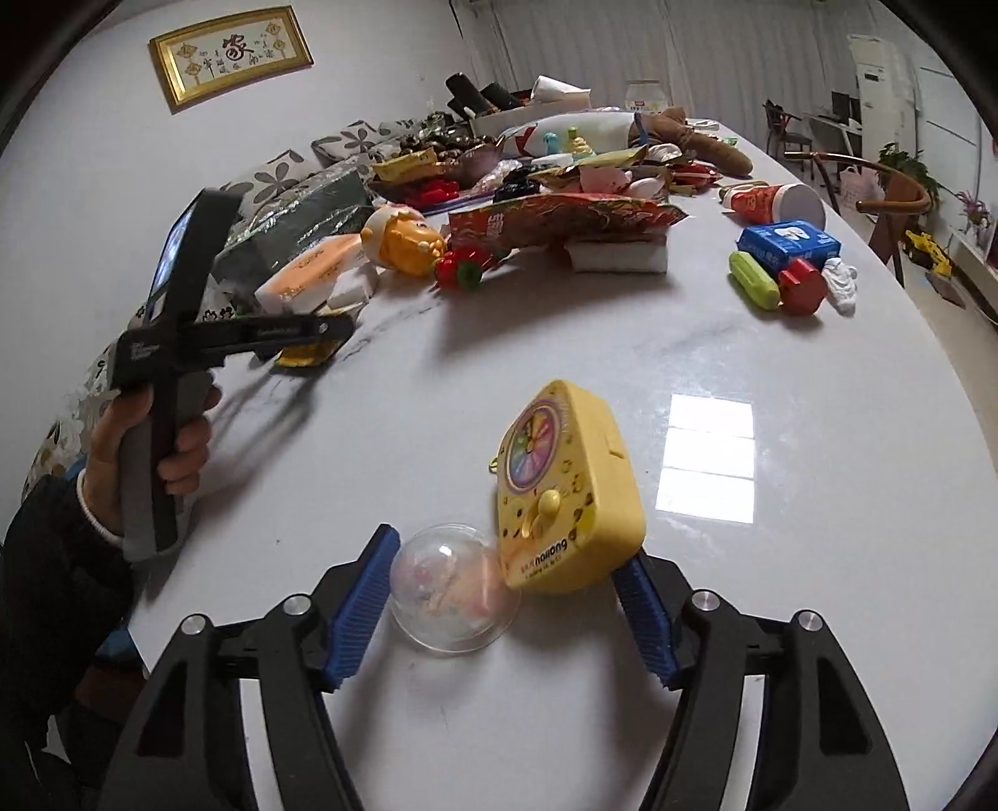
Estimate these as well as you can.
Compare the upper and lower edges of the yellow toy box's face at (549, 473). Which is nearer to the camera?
lower

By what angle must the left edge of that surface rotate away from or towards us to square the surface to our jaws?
turn it 59 degrees towards us

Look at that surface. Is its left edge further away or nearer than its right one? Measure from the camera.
further away

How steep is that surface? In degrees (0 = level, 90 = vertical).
45 degrees

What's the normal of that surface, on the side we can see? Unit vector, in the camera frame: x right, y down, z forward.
(-0.86, -0.34, -0.37)

